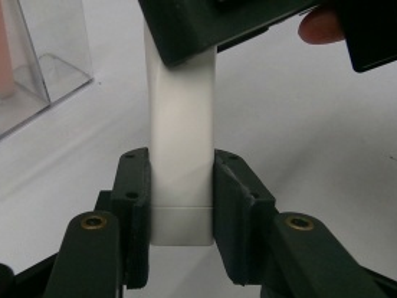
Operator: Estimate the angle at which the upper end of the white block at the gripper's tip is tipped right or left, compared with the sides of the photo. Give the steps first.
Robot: Ends: upper (181,27); lower (182,245)
Result: 0 degrees
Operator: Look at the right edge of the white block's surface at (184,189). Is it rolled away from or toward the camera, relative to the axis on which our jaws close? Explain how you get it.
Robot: Normal (right, down, forward): [-0.08, 0.05, -1.00]
Line between the fingertips: [0.99, 0.01, 0.13]
Result: toward the camera
